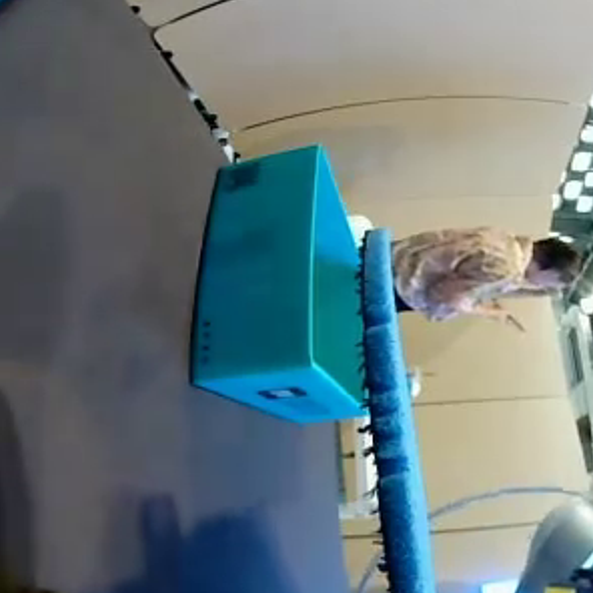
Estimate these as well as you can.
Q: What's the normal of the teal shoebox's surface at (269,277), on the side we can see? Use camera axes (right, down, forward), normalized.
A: [-0.34, -0.39, -0.86]
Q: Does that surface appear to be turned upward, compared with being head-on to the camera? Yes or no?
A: yes
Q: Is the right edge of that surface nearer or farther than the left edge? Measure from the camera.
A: nearer
